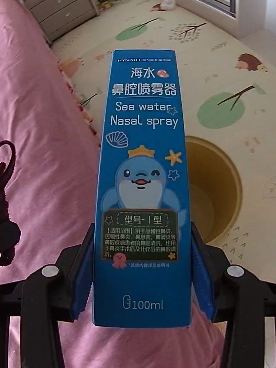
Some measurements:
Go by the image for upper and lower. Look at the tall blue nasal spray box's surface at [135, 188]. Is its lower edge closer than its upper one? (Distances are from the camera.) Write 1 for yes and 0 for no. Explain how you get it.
Normal (right, down, forward): [-0.04, -0.30, -0.95]
Result: 1
